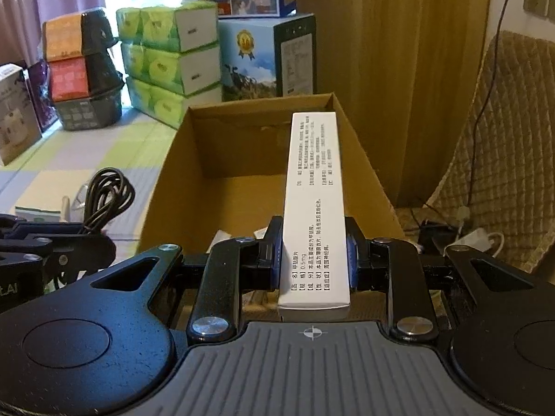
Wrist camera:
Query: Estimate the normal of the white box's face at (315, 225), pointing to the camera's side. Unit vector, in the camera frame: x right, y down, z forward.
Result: [-0.09, -0.68, -0.73]
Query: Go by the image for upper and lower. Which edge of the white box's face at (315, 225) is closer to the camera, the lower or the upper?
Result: Lower
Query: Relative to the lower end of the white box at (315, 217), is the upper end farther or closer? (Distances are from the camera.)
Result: Farther
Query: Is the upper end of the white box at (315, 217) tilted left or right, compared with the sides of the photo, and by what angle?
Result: 1 degree left
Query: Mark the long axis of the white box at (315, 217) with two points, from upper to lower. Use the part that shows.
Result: (314, 112) and (316, 321)
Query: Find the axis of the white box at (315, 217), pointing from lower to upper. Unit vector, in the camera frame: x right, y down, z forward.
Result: [0.07, -0.74, 0.67]
